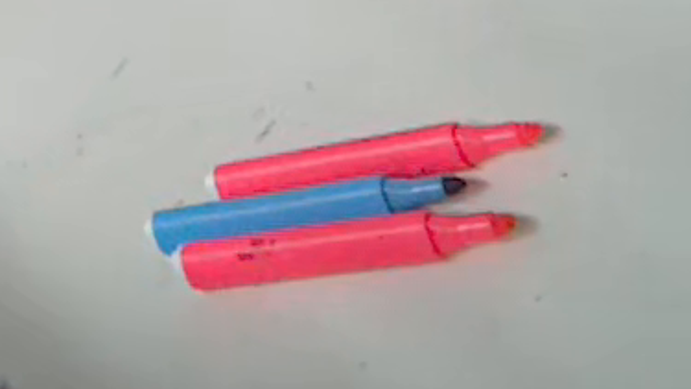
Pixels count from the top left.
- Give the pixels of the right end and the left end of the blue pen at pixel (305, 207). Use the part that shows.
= (469, 184) and (151, 229)
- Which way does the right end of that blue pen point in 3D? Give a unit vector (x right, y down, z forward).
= x=0.92, y=-0.18, z=-0.36
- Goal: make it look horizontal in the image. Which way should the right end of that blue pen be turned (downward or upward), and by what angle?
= Turn it down by 8°.
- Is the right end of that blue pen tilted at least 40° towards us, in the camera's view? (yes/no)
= No.
